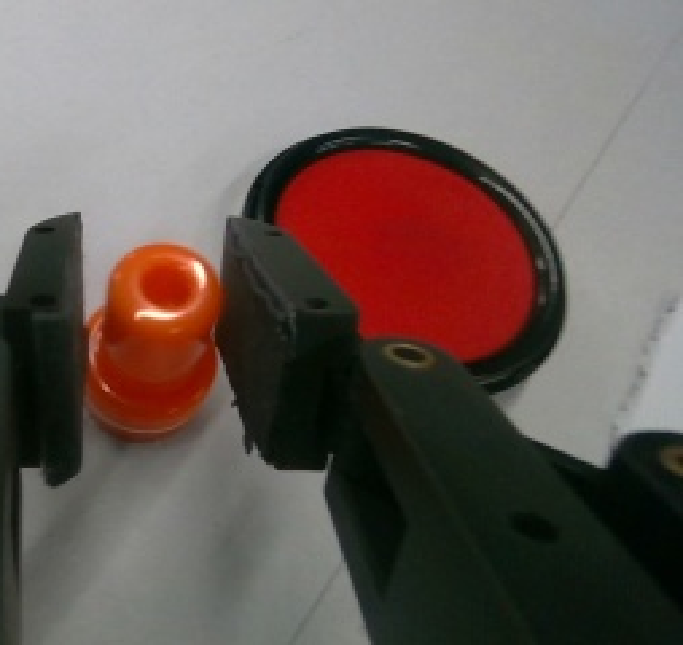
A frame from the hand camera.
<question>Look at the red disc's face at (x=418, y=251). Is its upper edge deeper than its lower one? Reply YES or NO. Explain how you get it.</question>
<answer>Normal (right, down, forward): x=0.36, y=-0.45, z=-0.82
Result: YES</answer>
